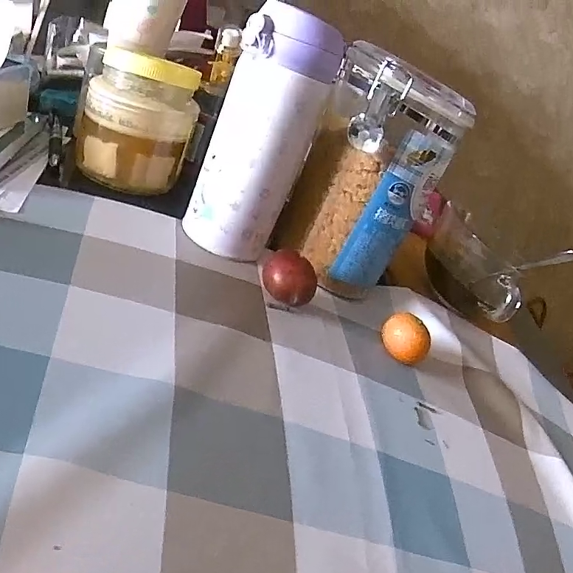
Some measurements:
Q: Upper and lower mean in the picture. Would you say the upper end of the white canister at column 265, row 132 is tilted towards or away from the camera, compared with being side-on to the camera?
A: towards
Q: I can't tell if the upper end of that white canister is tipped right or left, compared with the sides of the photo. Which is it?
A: right
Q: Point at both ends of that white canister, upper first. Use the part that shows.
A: column 311, row 13 and column 215, row 253
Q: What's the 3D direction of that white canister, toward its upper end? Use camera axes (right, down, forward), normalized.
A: [0.45, -0.78, -0.44]
